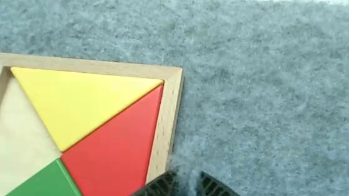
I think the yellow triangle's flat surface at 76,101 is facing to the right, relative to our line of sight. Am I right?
no
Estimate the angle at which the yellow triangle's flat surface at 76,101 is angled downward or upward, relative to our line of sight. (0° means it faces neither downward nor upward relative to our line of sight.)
up by 26°
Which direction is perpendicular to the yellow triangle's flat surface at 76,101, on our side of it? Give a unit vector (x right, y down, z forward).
(-0.14, -0.41, -0.90)
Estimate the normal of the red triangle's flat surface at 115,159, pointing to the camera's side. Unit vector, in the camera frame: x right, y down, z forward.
(-0.13, -0.40, -0.91)
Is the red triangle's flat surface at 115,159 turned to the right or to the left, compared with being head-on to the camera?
left
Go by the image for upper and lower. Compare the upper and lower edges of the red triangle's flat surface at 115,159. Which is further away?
upper
